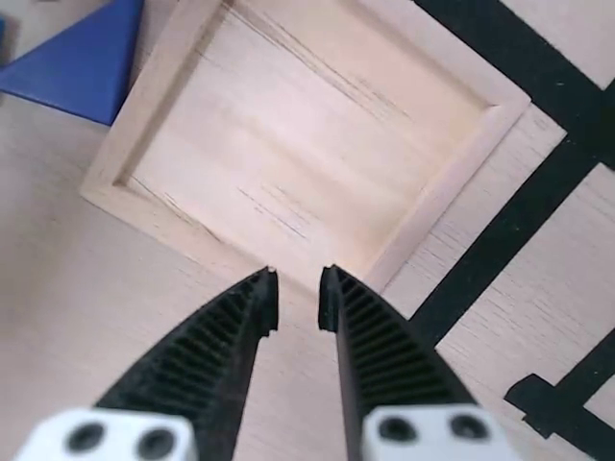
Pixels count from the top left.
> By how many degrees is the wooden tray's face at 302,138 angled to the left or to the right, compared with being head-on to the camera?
1° right
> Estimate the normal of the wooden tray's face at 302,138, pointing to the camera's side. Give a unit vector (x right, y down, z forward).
x=0.03, y=0.31, z=-0.95
